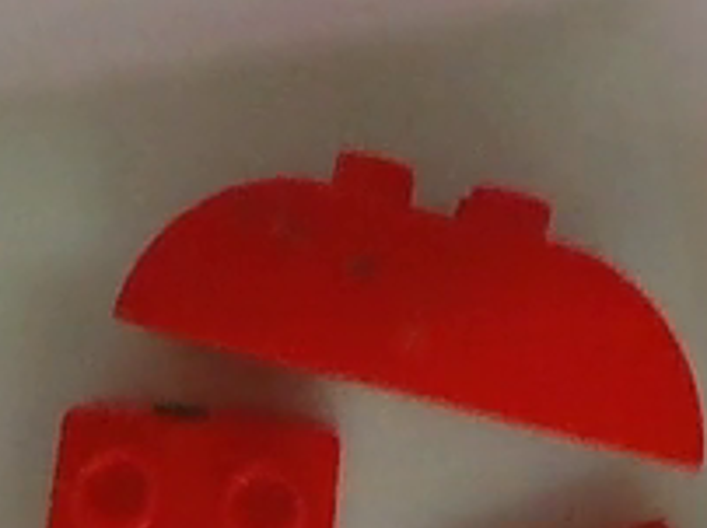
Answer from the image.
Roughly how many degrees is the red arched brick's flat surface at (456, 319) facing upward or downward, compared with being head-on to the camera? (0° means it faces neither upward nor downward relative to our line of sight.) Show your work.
Normal (right, down, forward): [0.03, -0.07, -1.00]
Result: up by 2 degrees
